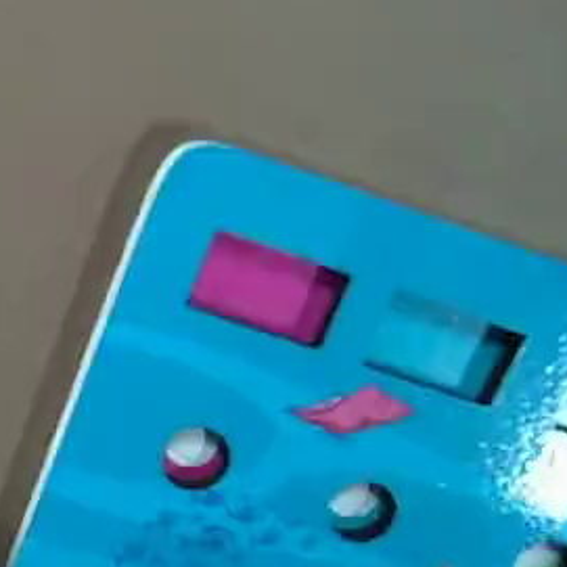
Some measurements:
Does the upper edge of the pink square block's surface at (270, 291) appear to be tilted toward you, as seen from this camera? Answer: yes
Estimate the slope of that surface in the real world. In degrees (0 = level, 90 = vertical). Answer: 1 degree
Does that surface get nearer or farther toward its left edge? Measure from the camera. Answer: nearer
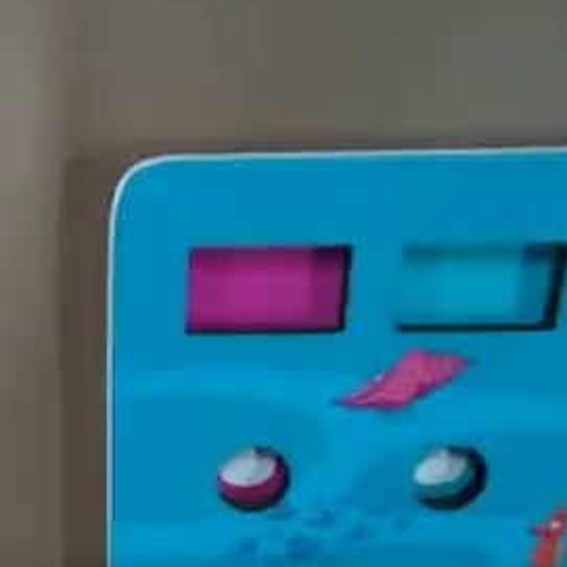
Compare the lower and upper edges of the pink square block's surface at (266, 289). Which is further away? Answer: lower
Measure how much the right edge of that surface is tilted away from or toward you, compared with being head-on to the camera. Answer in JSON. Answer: {"direction": "away", "degrees": 14}
